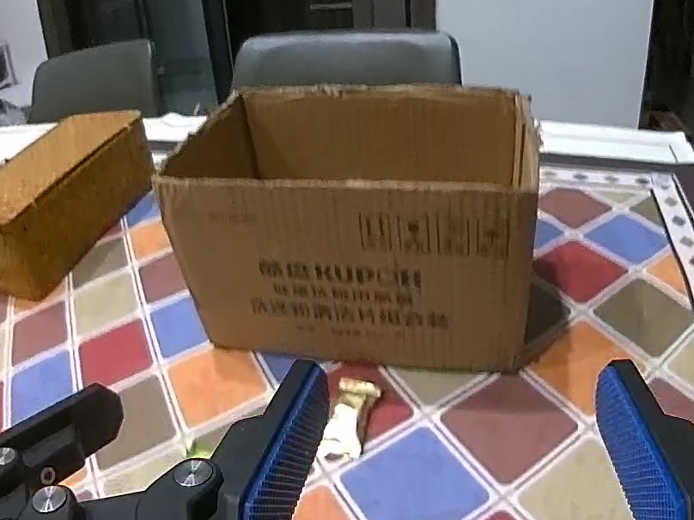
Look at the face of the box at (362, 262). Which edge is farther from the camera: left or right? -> The left edge.
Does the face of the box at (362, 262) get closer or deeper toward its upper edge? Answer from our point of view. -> Closer.
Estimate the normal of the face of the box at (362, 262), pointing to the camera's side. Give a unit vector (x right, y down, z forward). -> (-0.24, 0.64, -0.73)
